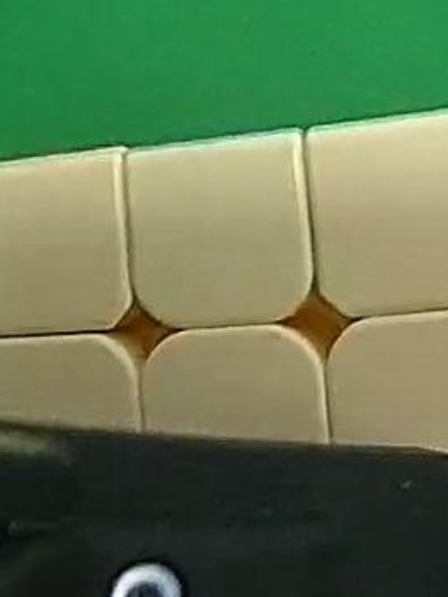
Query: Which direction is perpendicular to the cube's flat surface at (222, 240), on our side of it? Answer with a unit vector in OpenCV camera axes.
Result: [-0.33, 0.08, -0.94]
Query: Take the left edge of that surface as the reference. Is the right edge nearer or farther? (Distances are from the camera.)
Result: Nearer
